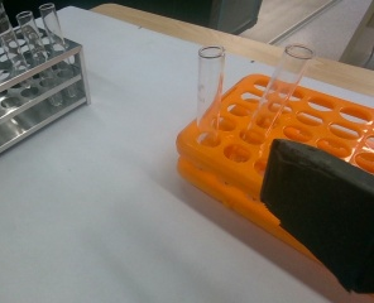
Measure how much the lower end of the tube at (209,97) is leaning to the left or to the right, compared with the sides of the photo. To the left by 2°
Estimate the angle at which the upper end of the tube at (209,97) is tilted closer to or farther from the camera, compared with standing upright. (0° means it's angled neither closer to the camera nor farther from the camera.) Closer to the camera by 3°
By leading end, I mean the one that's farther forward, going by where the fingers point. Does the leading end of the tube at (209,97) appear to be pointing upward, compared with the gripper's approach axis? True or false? False
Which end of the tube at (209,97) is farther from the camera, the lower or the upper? The lower end
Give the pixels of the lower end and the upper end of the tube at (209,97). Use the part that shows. (207,145) and (211,45)
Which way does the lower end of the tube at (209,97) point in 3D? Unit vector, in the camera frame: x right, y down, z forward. x=0.03, y=0.67, z=0.74
